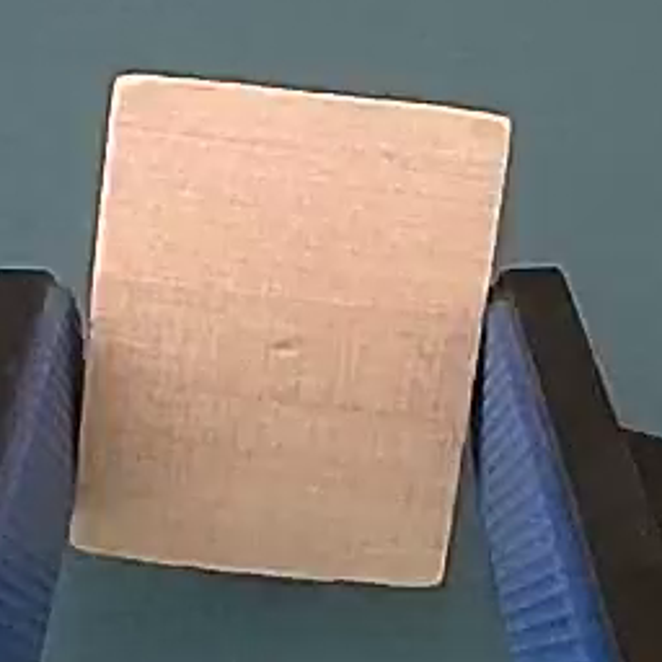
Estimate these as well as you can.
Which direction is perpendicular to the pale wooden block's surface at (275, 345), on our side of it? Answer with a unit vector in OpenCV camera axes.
[-0.02, 0.32, -0.95]

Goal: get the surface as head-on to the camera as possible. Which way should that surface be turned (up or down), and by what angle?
Turn it up by 19 degrees.

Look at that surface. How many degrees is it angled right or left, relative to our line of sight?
Left by 4 degrees.

